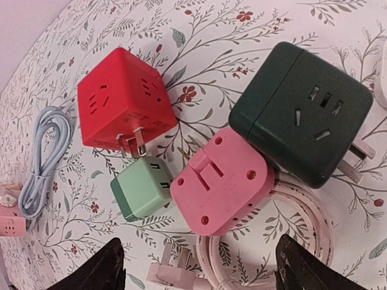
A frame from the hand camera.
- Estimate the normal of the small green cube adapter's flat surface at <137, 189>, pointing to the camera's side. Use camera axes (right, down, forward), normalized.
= x=-0.39, y=-0.13, z=-0.91
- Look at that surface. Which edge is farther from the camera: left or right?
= the left edge
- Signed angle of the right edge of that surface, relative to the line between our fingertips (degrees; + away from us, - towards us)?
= -22
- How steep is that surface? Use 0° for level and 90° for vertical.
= 3 deg
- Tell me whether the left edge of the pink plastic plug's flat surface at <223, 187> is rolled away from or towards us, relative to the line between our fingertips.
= away from us
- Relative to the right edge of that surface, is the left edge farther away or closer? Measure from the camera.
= farther away
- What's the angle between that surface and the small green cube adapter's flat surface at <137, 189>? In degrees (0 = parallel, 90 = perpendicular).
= 13 deg
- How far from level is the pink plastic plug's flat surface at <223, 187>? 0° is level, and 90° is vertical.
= 11 deg
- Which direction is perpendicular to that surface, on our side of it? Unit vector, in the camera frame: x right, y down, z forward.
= x=-0.56, y=-0.23, z=-0.79
